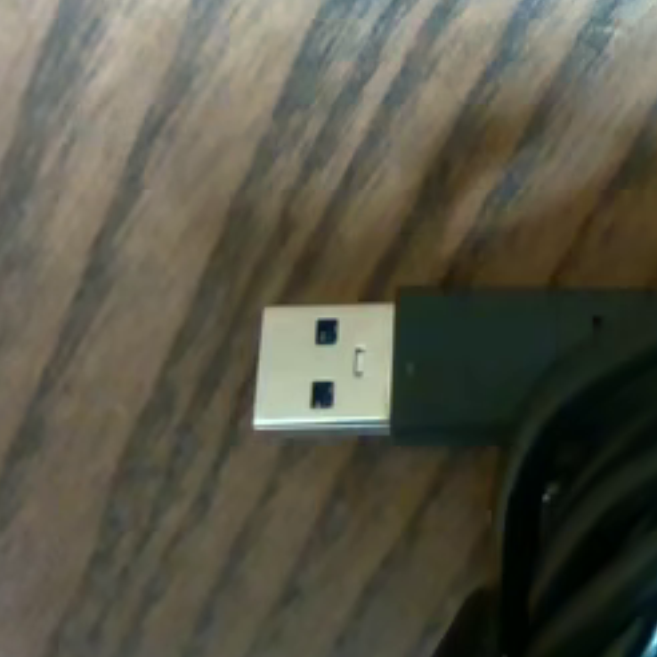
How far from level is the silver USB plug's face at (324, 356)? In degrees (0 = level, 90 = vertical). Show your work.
Normal (right, down, forward): x=-0.39, y=-0.10, z=-0.92
Up: x=-0.25, y=0.29, z=-0.92
Result: 24 degrees
